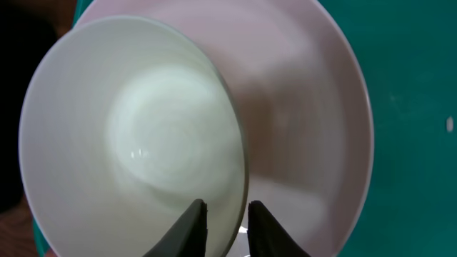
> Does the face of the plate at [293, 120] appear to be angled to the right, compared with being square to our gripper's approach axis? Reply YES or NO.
NO
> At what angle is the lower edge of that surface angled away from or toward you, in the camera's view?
away by 1 degree
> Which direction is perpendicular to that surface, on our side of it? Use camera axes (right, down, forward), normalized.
(-0.38, 0.06, -0.92)
